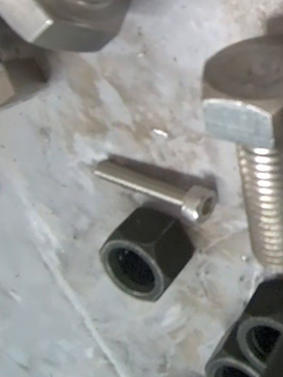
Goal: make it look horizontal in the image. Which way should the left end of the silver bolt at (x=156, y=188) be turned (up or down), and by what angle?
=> Turn it down by 21 degrees
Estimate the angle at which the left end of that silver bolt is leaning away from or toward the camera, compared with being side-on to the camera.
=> Away from the camera by 34 degrees
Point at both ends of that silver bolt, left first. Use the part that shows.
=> (x=95, y=165) and (x=212, y=210)
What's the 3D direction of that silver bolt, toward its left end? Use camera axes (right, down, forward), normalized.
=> (-0.75, -0.33, 0.58)
